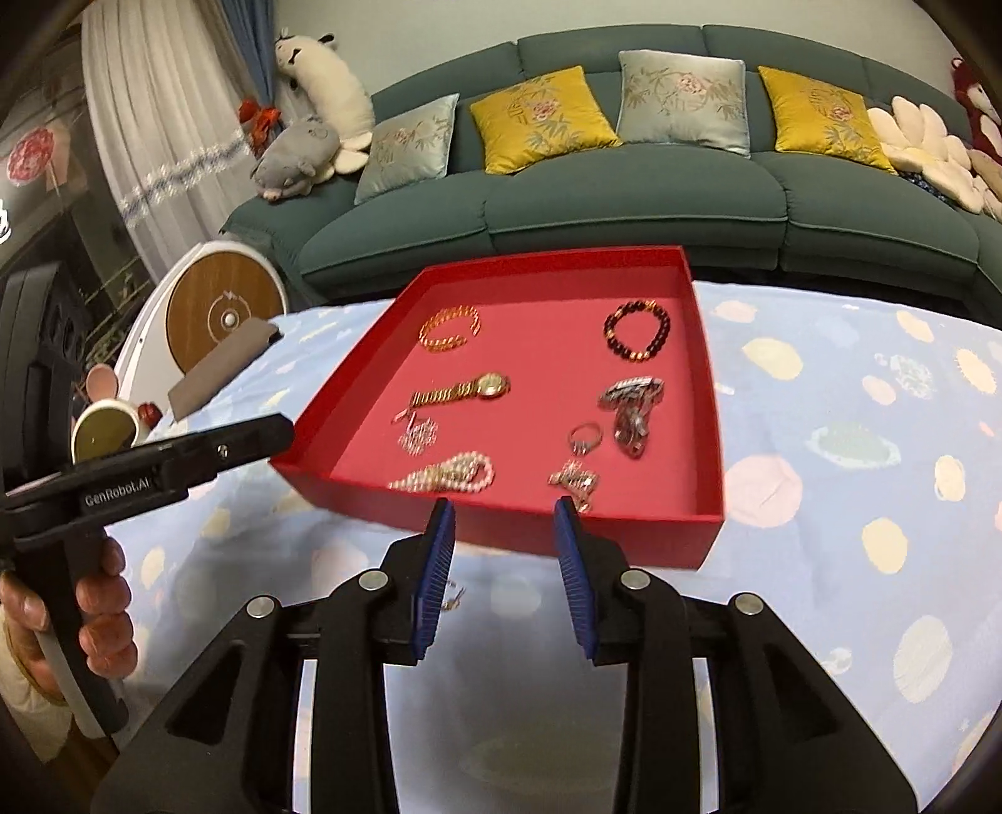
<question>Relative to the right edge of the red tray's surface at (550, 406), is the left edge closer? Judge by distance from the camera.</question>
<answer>no</answer>
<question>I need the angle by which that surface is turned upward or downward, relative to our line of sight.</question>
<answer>45° up</answer>
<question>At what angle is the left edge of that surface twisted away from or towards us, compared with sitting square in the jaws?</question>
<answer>15° away</answer>
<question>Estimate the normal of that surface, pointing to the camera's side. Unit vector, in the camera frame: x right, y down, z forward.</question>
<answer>x=-0.25, y=-0.70, z=-0.67</answer>
